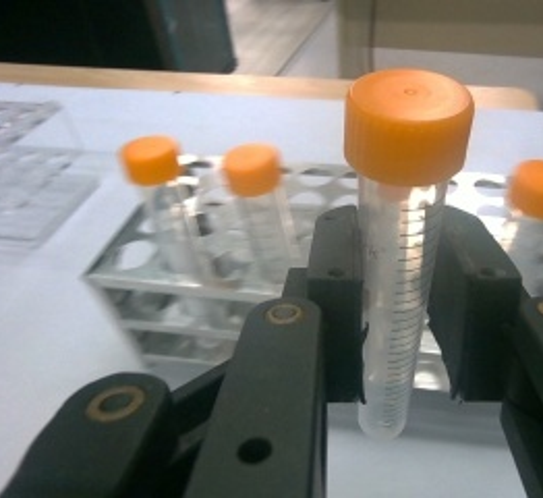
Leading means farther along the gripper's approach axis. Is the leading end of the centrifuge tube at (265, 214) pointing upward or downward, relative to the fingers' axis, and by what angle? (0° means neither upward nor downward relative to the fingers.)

63° down

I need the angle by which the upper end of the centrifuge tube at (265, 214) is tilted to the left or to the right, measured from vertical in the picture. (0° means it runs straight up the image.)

16° left

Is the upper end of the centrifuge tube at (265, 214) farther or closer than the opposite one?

closer

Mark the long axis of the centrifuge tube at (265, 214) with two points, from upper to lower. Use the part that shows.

(245, 144) and (284, 282)

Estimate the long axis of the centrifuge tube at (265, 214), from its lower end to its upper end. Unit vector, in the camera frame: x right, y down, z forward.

(-0.20, -0.71, -0.68)

